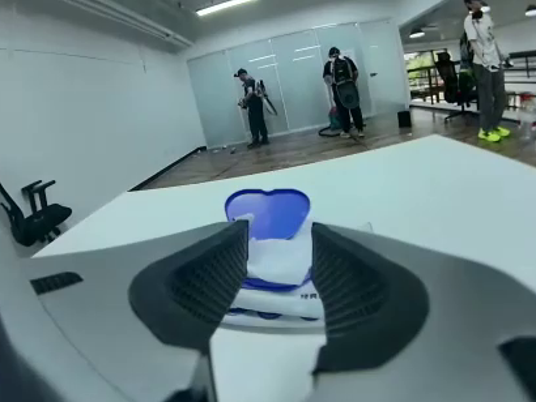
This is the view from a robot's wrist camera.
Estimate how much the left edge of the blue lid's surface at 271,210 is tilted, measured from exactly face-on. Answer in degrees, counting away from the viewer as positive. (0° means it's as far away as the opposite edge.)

7

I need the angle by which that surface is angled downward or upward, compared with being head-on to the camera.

Upward by 37 deg.

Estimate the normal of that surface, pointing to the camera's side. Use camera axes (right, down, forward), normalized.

x=-0.11, y=-0.63, z=-0.77

